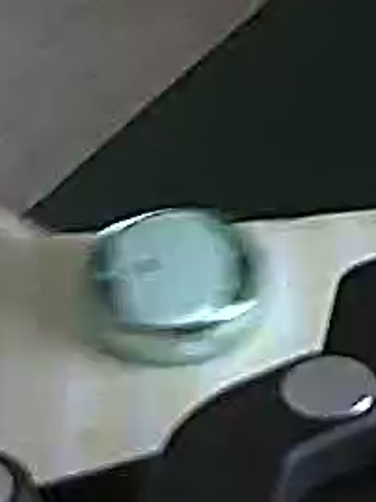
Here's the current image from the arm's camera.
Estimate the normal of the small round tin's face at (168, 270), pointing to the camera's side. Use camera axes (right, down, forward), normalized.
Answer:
[-0.07, -0.61, -0.79]
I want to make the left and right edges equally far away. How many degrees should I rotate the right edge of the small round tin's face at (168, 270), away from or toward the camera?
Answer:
turn it 6° away from the camera
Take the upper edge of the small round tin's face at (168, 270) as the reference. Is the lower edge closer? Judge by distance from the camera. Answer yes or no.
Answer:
yes
